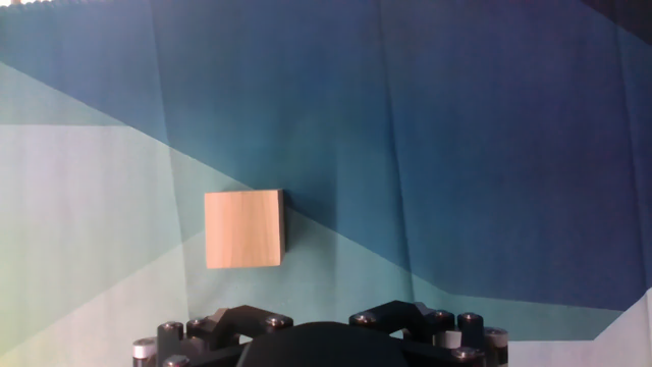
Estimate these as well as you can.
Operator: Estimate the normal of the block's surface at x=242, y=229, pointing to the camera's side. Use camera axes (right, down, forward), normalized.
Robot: x=0.02, y=0.01, z=-1.00
